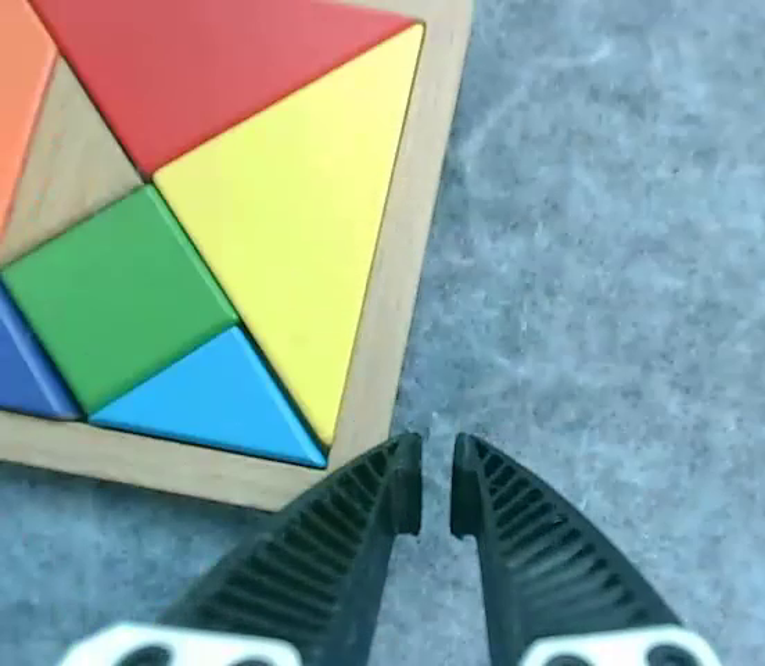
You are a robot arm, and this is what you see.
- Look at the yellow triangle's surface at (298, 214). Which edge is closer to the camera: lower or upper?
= Lower.
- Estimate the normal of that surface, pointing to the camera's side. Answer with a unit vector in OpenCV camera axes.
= [-0.04, -0.16, -0.99]
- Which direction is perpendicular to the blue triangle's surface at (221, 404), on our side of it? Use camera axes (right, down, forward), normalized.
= [-0.06, -0.14, -0.99]
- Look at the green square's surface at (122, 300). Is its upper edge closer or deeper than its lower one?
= Deeper.
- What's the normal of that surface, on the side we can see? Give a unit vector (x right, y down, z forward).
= [-0.06, -0.14, -0.99]
